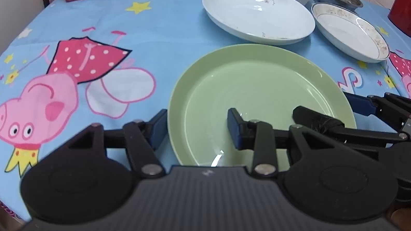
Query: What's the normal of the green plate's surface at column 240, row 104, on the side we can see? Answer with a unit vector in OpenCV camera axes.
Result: [0.07, -0.47, -0.88]
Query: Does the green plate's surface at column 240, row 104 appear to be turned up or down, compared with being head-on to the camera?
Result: up
